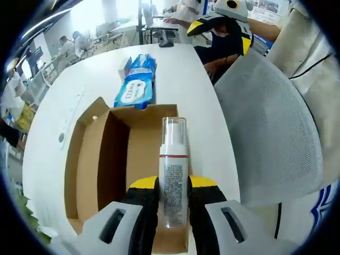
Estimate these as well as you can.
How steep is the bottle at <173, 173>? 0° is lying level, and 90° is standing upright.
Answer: 6 degrees.
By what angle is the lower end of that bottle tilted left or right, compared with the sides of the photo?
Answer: 0 degrees.
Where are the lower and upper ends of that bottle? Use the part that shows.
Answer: <173, 228> and <173, 117>
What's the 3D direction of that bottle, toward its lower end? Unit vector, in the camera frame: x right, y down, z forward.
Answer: [-0.01, 0.92, -0.39]
